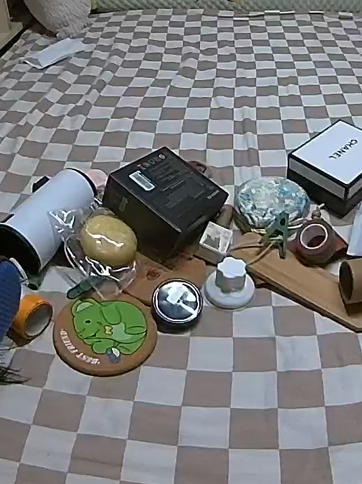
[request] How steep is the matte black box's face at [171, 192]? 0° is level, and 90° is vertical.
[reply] 22°.
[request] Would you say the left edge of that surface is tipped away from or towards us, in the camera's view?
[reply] Towards.
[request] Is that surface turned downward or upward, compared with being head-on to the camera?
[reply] Up.
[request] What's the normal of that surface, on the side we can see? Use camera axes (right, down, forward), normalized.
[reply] x=0.32, y=-0.64, z=-0.70
